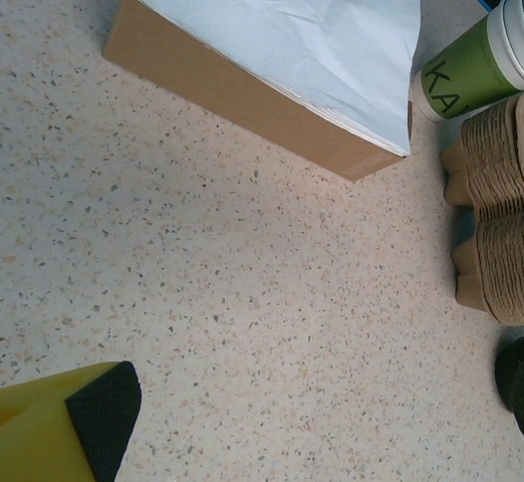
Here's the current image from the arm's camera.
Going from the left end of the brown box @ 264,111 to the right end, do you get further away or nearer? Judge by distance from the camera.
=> Further away
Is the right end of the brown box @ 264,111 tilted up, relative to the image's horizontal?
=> No
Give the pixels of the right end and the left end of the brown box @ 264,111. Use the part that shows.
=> 390,178 and 111,30
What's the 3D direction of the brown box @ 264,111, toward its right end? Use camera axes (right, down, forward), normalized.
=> [0.86, 0.28, 0.42]
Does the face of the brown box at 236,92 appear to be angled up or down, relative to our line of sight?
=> Down
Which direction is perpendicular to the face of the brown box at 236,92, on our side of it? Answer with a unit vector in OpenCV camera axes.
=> [-0.18, 0.95, -0.27]
